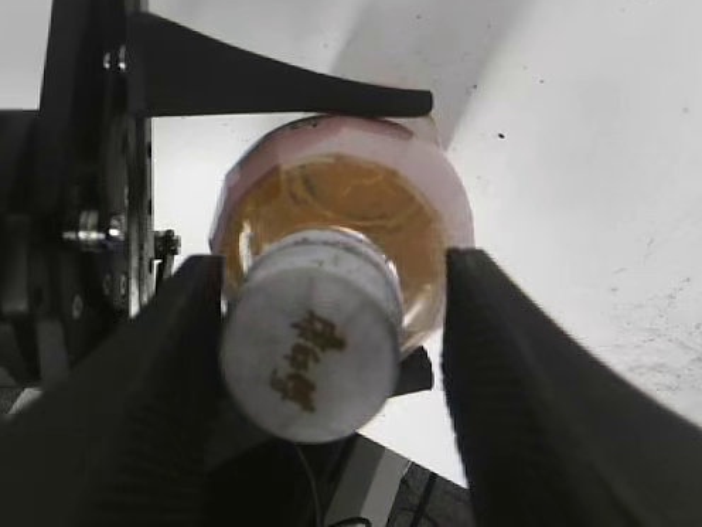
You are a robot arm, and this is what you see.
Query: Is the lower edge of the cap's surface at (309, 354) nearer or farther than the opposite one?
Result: Farther.
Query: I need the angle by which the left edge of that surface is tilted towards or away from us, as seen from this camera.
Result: 3° away.
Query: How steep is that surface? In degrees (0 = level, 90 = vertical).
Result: 8°.
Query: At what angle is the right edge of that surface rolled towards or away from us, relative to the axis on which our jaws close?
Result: 2° towards.
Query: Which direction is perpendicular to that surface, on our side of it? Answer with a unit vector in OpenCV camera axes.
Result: [0.01, 0.26, -0.97]
